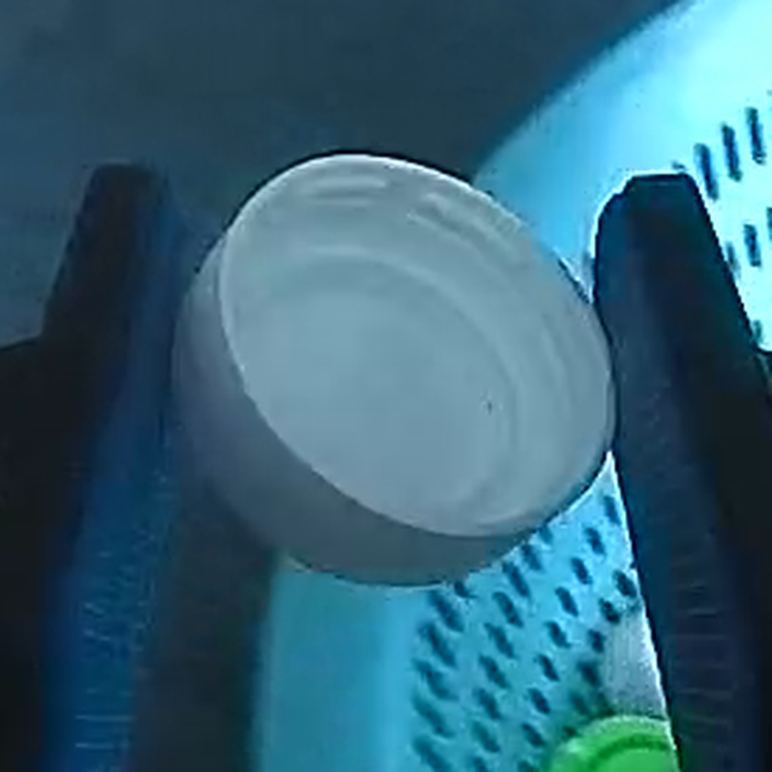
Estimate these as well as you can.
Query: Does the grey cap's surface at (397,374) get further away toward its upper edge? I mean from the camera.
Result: Yes
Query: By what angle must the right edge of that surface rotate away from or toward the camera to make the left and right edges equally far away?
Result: Turn it toward the camera by 12°
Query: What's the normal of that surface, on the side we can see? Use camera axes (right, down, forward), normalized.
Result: (0.19, -0.43, -0.88)
